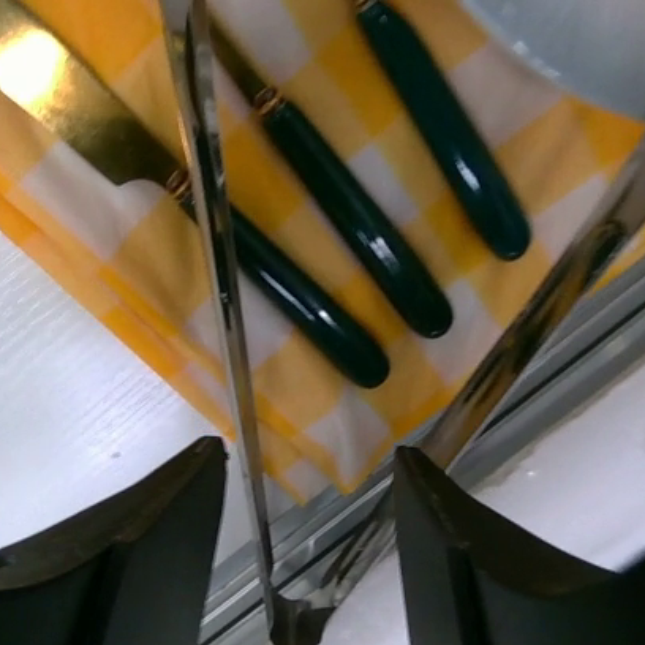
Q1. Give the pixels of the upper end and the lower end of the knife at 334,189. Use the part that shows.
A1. 209,25 and 444,333

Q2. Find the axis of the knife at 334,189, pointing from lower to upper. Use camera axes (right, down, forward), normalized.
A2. x=-0.61, y=-0.68, z=-0.41

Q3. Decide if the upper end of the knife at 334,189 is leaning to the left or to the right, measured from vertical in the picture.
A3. Left

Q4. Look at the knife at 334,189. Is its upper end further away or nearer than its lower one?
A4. Nearer

